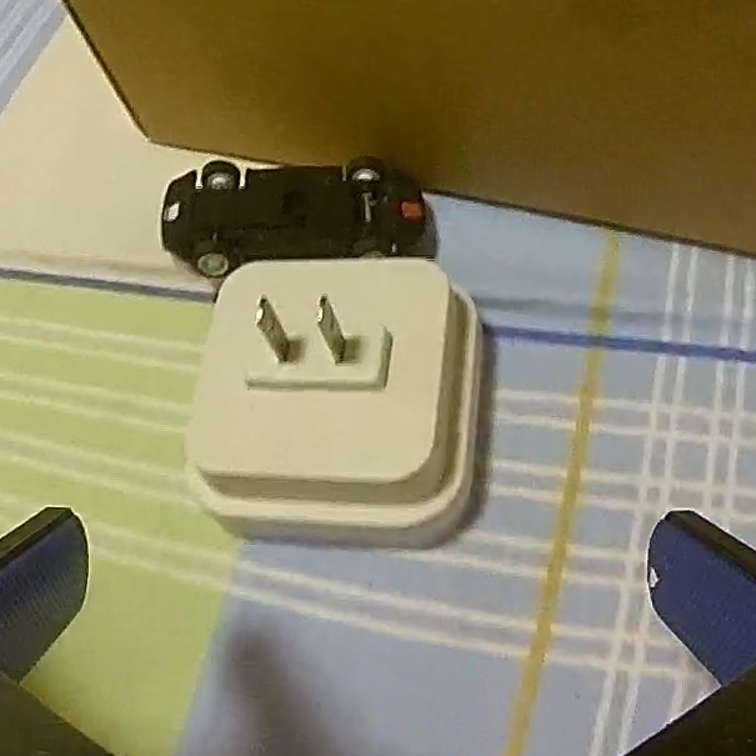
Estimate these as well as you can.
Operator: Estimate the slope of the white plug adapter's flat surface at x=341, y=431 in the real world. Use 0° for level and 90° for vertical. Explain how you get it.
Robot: Normal (right, down, forward): x=-0.18, y=-0.45, z=-0.87
Up: x=-0.20, y=-0.45, z=-0.87
Result: 1 degree.
